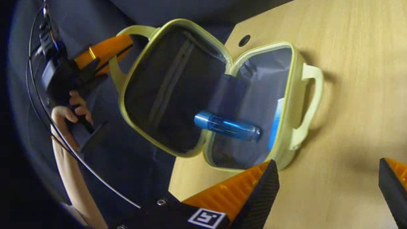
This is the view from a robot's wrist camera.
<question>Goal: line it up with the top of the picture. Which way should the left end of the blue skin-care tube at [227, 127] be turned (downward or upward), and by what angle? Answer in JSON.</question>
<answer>{"turn": "down", "degrees": 16}</answer>
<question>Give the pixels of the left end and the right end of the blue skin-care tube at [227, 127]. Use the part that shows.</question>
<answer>[194, 116] and [261, 136]</answer>
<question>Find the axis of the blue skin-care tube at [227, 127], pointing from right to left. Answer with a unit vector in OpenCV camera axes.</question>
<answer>x=-0.92, y=-0.30, z=0.25</answer>
